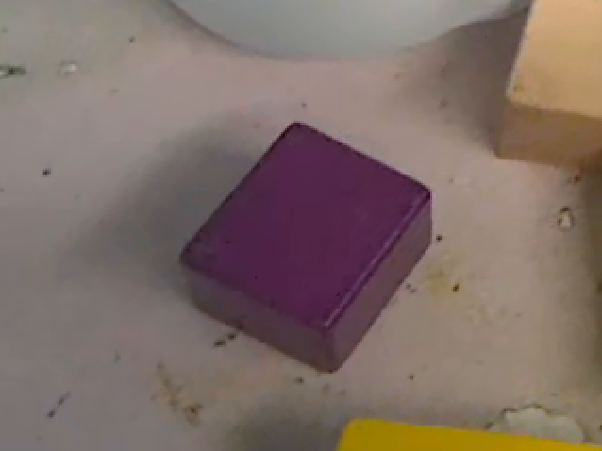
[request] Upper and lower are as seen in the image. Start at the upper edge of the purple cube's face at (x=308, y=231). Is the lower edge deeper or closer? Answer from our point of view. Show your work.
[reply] Normal (right, down, forward): [-0.06, -0.28, -0.96]
Result: Closer
